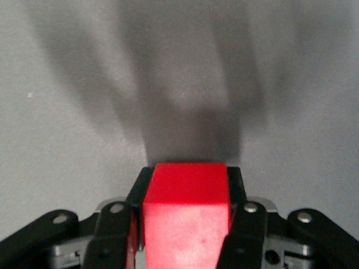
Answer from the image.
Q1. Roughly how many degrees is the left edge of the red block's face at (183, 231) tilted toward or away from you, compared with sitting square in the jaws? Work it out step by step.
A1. Normal (right, down, forward): [-0.08, 0.32, -0.94]
Line between the fingertips: [1.00, -0.01, -0.07]
Result: 1° away

